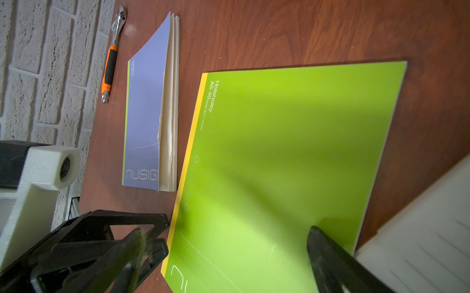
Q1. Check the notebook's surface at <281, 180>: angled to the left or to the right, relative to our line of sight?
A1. Left.

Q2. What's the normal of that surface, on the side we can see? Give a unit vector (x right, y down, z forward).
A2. [-0.57, -0.08, -0.82]

